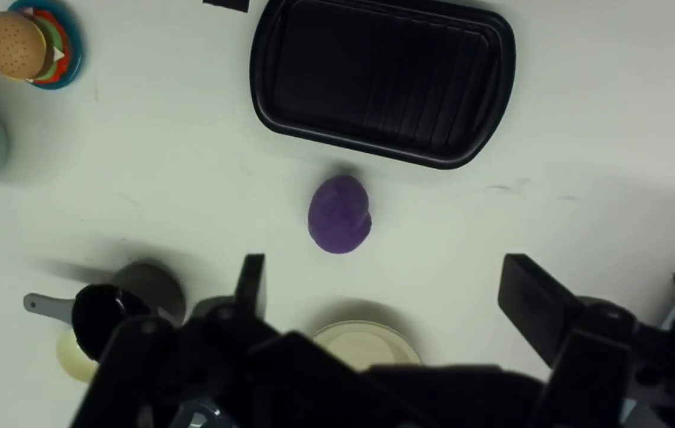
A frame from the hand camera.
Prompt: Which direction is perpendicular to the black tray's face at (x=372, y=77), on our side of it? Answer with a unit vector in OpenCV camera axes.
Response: [-0.06, 0.29, -0.96]

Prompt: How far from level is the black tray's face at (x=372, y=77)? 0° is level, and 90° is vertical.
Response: 0°.

